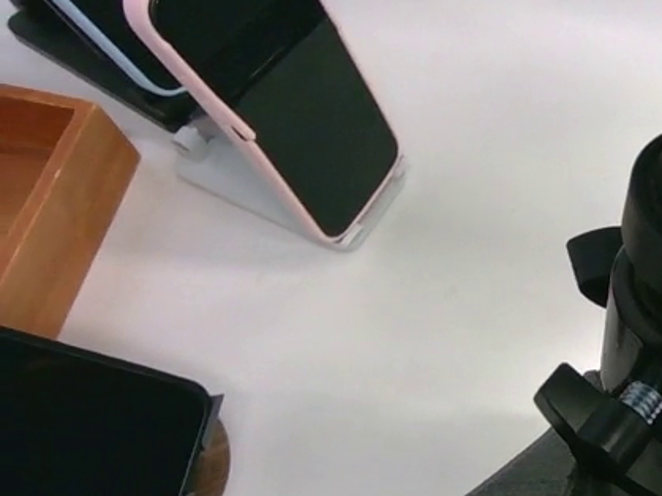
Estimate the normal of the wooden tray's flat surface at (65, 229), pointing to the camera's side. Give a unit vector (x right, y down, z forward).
(0.94, 0.15, -0.30)
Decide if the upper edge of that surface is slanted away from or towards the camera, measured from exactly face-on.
Towards the camera
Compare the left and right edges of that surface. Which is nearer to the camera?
The left edge
